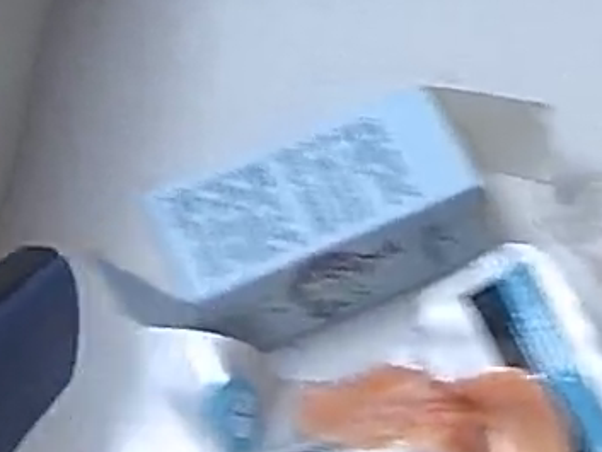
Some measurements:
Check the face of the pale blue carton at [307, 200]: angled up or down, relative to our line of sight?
up
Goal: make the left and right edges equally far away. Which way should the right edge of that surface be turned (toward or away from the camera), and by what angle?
turn it 7 degrees away from the camera
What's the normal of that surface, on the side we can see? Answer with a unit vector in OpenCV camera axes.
[-0.11, -0.50, -0.86]
